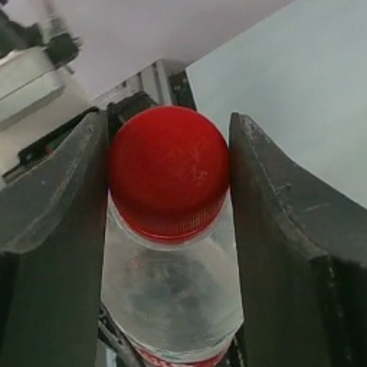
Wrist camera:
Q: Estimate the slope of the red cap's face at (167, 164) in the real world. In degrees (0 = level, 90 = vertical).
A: 42°
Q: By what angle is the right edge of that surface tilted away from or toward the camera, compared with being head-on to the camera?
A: 0°
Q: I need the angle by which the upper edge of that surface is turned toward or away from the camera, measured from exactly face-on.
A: 15° away from the camera
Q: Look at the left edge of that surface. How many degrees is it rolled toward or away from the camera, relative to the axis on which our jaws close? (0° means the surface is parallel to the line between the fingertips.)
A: 2° toward the camera
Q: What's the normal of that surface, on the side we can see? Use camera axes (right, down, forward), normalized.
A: x=0.03, y=-0.23, z=-0.97
